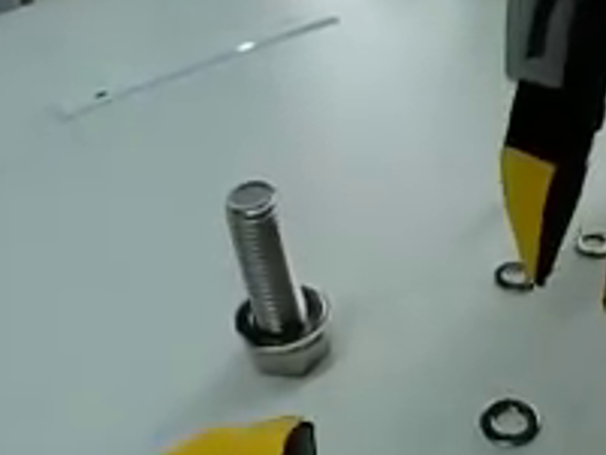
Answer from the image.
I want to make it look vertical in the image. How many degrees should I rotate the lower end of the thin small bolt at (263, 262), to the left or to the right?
turn it 16° left
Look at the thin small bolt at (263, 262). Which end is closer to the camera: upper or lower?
upper
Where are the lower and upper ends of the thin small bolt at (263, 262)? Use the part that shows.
(286, 338) and (243, 184)
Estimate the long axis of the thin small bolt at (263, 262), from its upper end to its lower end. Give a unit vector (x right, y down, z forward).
x=0.18, y=0.84, z=0.51
